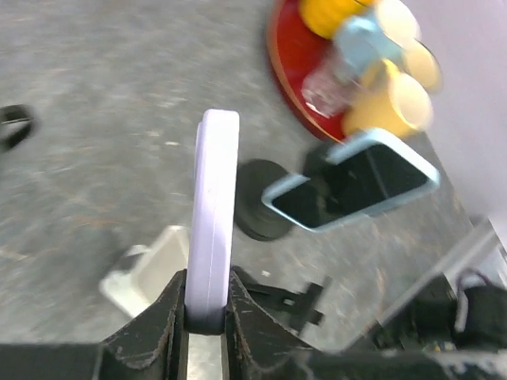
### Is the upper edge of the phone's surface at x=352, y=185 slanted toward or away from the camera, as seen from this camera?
toward

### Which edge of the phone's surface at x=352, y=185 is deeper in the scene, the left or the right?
left

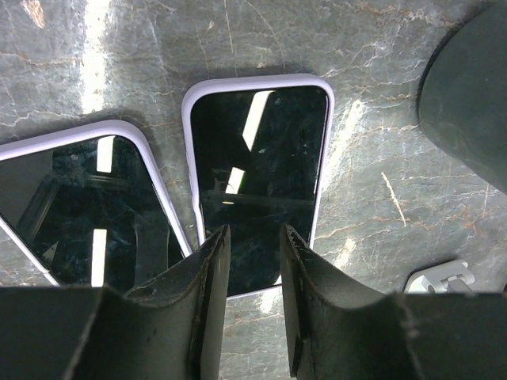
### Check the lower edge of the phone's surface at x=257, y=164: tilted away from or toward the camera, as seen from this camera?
away

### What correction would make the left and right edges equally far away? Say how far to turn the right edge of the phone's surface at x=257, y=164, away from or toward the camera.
turn it toward the camera by 18 degrees

